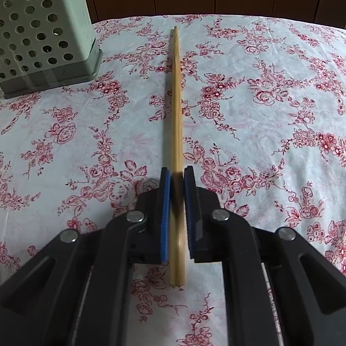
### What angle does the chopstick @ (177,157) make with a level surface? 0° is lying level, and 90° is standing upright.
0°

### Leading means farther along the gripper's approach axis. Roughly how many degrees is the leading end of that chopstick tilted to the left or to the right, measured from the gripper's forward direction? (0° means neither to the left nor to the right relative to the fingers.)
1° left

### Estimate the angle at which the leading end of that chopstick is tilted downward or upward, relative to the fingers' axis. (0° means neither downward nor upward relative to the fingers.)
36° up

